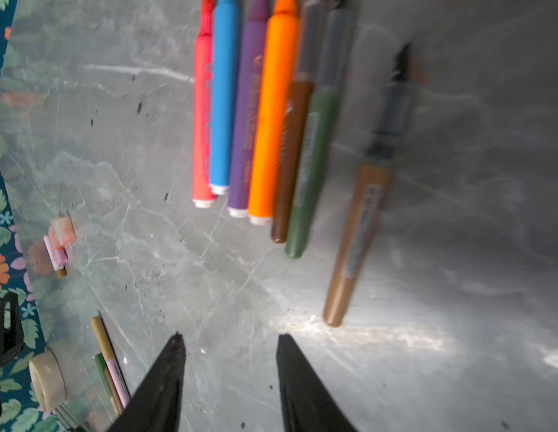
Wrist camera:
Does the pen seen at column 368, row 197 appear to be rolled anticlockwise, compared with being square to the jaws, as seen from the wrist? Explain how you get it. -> Ends: upper column 413, row 44; lower column 330, row 325
Axis, lower to upper (right, down, forward): x=0.21, y=-0.95, z=-0.24
Fingers: x=-0.19, y=-0.47, z=0.86
Result: Nope
